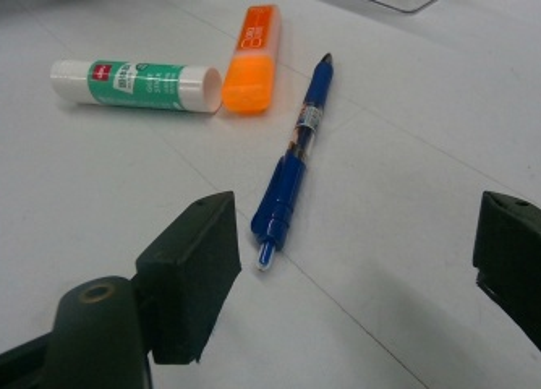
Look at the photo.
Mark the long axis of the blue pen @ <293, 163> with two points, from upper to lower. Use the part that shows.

<331, 54> and <256, 268>

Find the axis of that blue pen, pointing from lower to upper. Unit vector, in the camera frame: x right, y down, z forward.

(0.29, -0.79, 0.54)

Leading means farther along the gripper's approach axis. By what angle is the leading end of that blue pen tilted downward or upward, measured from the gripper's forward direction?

36 degrees upward.

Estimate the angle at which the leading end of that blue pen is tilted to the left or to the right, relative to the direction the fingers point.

15 degrees to the right.

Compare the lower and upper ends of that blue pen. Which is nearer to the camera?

The lower end.

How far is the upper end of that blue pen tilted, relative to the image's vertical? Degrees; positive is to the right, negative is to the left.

19

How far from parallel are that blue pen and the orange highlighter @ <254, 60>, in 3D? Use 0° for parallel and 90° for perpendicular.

13 degrees.

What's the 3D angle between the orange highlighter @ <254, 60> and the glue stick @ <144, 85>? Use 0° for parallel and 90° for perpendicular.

80 degrees.

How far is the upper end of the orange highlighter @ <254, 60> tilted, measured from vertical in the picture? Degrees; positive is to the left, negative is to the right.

-10

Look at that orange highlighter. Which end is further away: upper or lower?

The upper end.

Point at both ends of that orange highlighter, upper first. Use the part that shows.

<265, 1> and <244, 114>

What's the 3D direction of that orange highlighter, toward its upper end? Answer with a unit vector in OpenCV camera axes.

(0.07, -0.79, 0.61)

